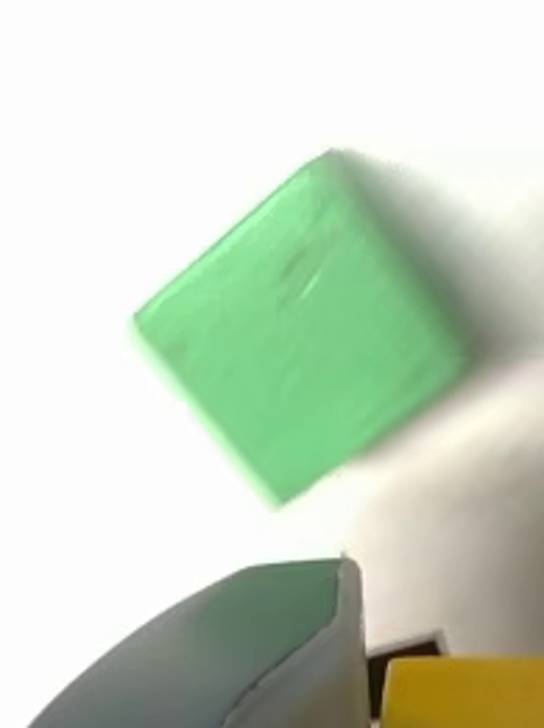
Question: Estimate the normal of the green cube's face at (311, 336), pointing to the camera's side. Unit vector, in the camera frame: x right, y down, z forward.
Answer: (-0.15, 0.21, -0.97)

